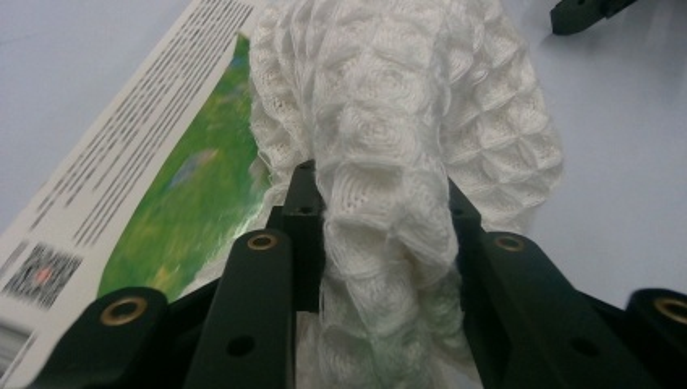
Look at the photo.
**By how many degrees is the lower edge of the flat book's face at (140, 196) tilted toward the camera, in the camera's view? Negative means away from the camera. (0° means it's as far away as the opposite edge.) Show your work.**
Normal (right, down, forward): x=0.09, y=-0.41, z=-0.91
Result: 26

